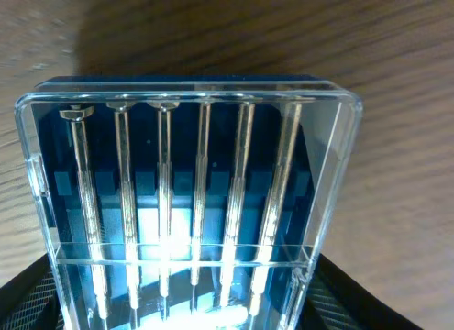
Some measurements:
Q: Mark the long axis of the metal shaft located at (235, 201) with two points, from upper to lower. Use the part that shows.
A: (247, 103) and (222, 306)
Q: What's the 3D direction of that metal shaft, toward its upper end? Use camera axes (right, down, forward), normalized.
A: x=0.09, y=-0.92, z=-0.39
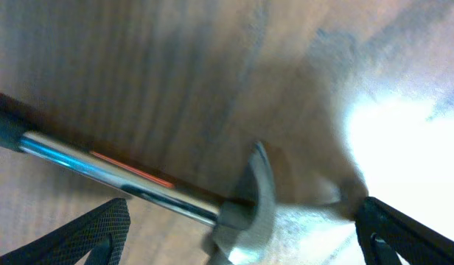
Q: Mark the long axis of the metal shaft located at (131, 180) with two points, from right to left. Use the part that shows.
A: (218, 214) and (21, 137)
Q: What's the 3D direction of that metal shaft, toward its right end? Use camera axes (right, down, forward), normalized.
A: x=0.93, y=0.38, z=0.01
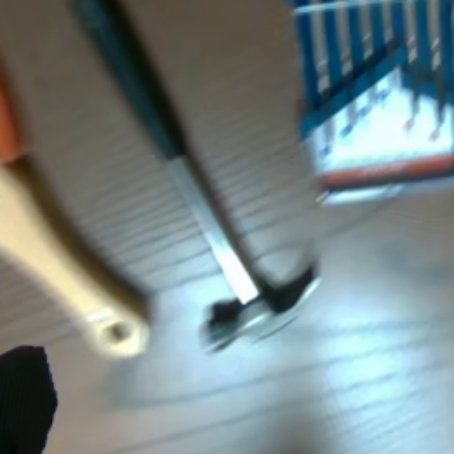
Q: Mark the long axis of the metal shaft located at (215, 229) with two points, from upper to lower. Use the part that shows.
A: (177, 157) and (253, 300)
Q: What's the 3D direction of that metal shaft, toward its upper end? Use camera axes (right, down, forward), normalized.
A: x=-0.45, y=-0.85, z=-0.27
